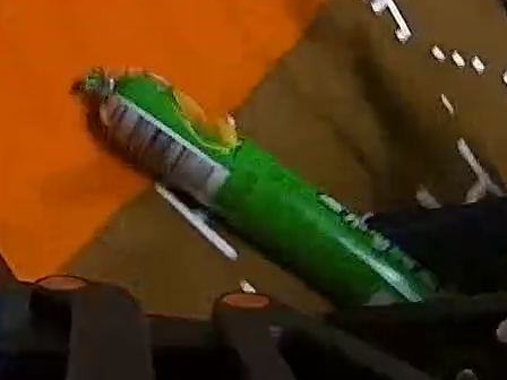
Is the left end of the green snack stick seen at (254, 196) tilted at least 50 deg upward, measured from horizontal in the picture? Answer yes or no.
no

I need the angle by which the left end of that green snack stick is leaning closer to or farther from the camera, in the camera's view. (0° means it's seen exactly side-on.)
2 deg closer to the camera

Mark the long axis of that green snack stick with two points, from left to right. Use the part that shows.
(82, 80) and (422, 315)

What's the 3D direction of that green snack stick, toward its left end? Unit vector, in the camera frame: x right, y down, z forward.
(-0.83, -0.56, -0.03)

